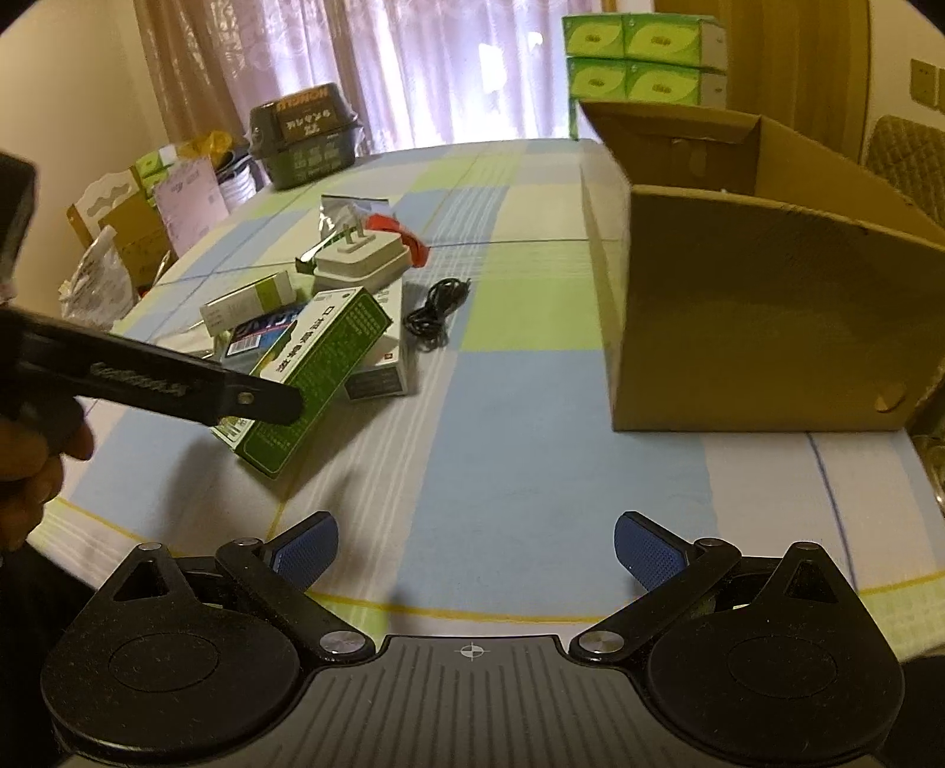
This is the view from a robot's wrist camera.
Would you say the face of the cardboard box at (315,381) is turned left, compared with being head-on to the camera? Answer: No
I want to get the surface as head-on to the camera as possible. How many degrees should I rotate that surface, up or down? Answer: Turn it 7° up
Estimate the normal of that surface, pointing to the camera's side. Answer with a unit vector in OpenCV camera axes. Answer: [0.74, 0.11, -0.66]
